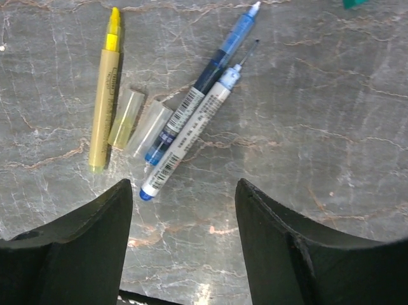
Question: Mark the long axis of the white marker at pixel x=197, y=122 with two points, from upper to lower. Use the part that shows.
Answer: x=257, y=39 and x=142, y=199

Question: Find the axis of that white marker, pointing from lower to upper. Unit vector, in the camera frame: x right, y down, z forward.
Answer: x=0.59, y=-0.79, z=-0.15

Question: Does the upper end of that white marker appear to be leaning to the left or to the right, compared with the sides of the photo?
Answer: Right.

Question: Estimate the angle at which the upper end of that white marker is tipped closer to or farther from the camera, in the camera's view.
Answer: Closer by 5°.

